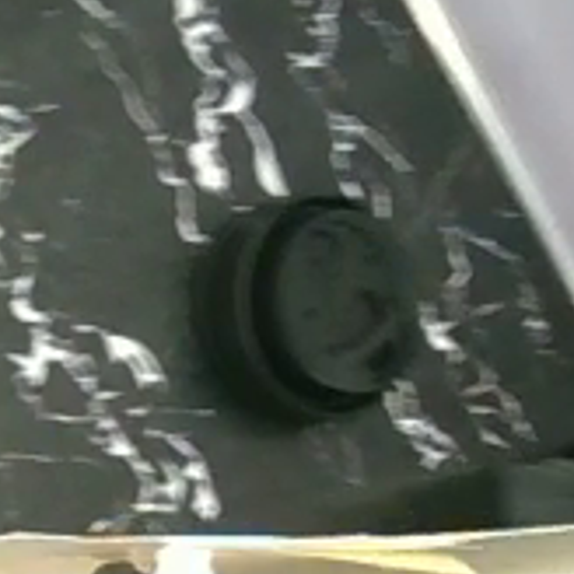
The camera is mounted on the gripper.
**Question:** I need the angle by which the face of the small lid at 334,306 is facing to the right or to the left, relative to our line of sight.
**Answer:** 38 degrees to the right

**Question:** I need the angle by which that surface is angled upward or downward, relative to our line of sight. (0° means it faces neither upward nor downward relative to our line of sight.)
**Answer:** 13 degrees upward

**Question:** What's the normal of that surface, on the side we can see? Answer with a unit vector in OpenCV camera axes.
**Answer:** [0.58, -0.20, -0.79]

